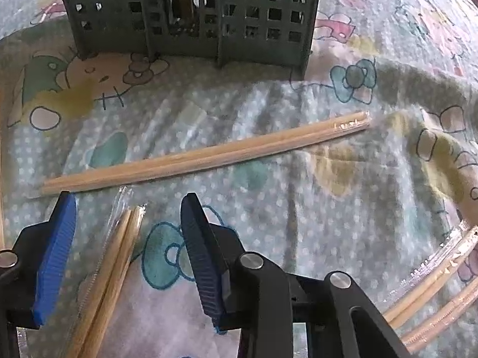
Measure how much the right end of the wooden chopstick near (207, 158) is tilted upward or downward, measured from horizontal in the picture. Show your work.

Ends: right (370, 118); left (39, 187)
Result: 12 degrees up.

